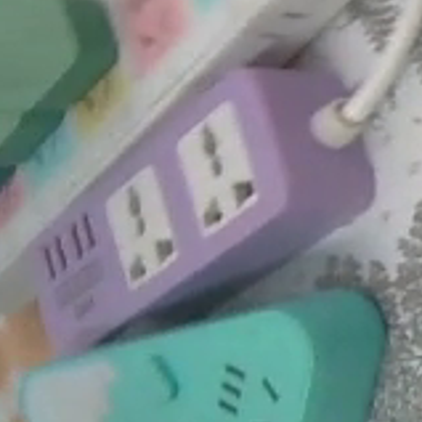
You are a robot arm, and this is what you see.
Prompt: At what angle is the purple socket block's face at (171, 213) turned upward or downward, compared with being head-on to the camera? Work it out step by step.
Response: Normal (right, down, forward): (-0.86, 0.06, -0.50)
Result: 7° downward

